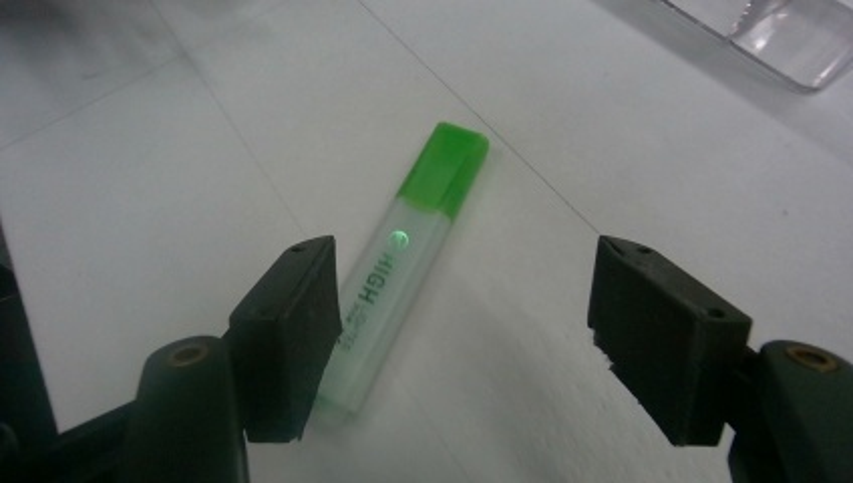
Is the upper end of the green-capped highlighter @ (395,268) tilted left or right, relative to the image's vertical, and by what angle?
26 degrees right.
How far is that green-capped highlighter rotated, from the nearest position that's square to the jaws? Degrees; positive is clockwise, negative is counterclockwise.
30
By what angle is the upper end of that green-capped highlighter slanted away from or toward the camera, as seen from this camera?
16 degrees away.
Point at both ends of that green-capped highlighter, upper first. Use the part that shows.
(464,127) and (322,418)
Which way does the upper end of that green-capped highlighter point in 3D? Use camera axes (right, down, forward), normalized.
x=0.40, y=-0.85, z=0.33
